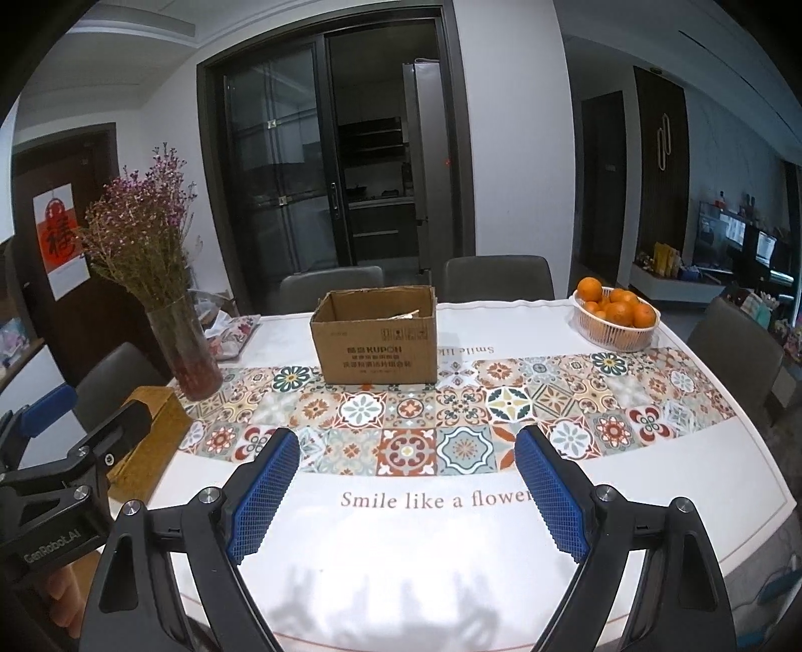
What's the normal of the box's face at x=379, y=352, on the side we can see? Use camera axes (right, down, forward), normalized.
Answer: x=-0.10, y=0.49, z=-0.87
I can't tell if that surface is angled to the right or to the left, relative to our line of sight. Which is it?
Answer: To the left.
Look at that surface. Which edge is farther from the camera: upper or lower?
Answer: The lower edge.
